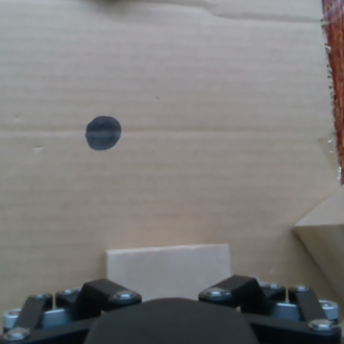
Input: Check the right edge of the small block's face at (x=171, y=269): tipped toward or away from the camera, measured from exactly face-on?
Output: away
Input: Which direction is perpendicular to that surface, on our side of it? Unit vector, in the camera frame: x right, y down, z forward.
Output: [0.19, -0.23, -0.96]
